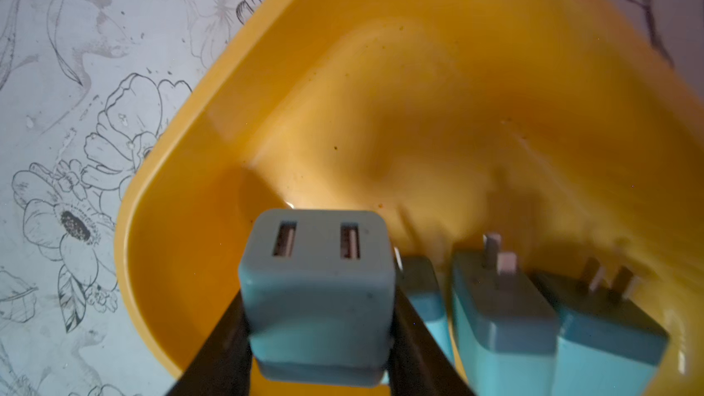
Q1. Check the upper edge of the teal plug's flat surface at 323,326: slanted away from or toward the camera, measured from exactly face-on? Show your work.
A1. Normal (right, down, forward): [0.04, 0.51, -0.86]
Result: toward the camera

